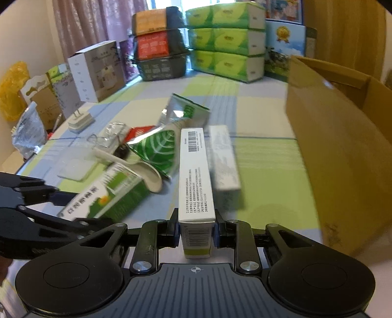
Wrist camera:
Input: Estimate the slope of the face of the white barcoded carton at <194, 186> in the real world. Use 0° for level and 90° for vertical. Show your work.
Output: Normal (right, down, forward): [-0.05, -0.81, -0.59]
Up: [-0.09, -0.74, -0.67]
Result: 6 deg
